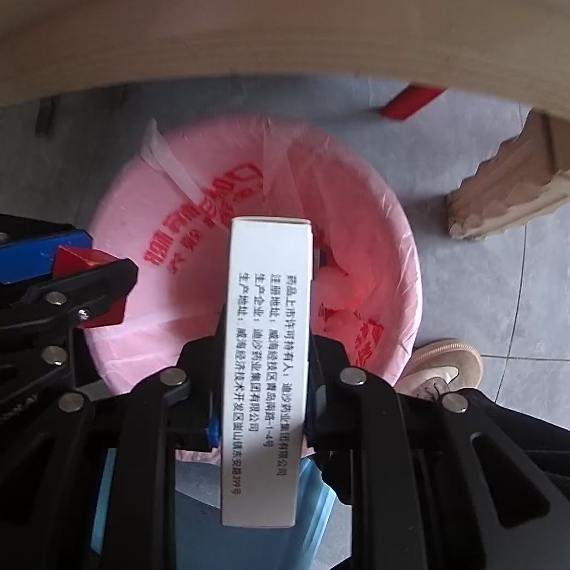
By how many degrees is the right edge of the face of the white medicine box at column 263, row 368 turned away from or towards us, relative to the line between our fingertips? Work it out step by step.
Normal (right, down, forward): x=0.11, y=-0.04, z=-0.99
Line between the fingertips: x=1.00, y=0.00, z=0.07
Result: Away from us by 2 degrees
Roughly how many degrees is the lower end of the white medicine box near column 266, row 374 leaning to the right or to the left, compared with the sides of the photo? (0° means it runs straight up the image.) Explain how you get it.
Ends: lower column 256, row 528; upper column 274, row 217
Result: To the left by 3 degrees
